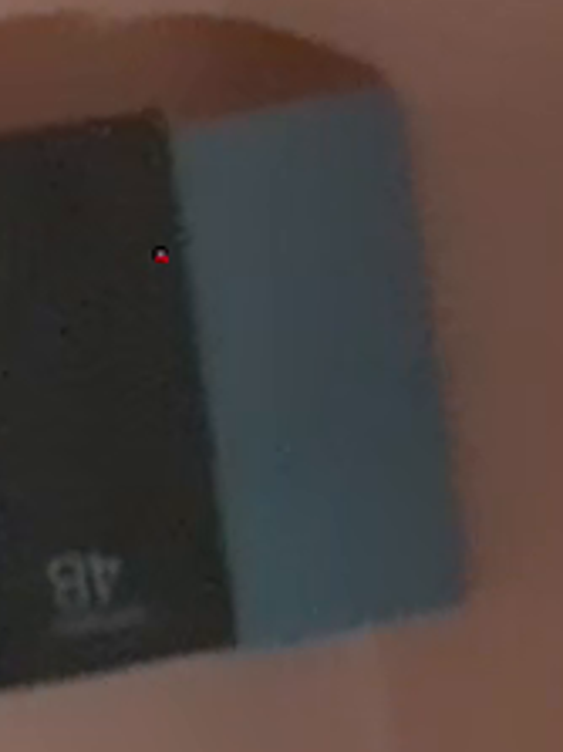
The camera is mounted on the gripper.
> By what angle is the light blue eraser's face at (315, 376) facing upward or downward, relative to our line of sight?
up by 4°
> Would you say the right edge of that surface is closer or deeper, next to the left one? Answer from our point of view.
deeper
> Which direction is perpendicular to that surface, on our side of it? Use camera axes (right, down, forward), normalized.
[0.75, -0.04, -0.66]
